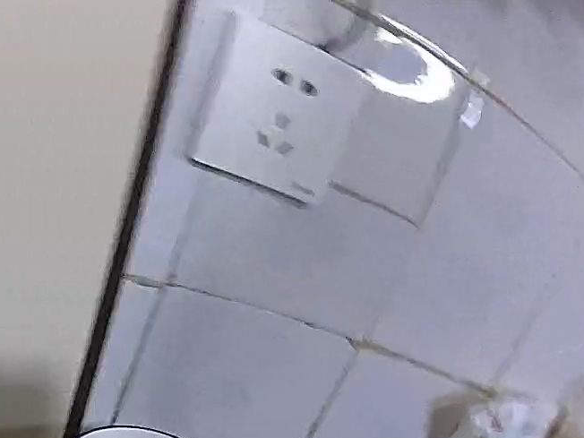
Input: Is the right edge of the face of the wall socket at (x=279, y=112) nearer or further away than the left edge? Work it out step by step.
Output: Normal (right, down, forward): (0.43, 0.37, -0.83)
Result: further away
